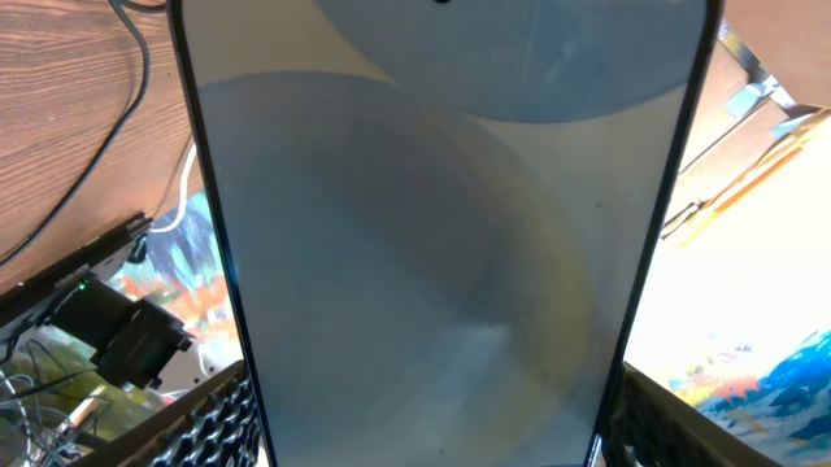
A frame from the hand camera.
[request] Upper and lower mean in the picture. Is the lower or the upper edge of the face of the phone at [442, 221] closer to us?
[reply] upper
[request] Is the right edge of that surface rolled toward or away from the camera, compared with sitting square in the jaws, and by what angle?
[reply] toward by 2°
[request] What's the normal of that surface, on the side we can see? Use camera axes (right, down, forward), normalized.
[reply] (-0.04, 0.39, -0.92)
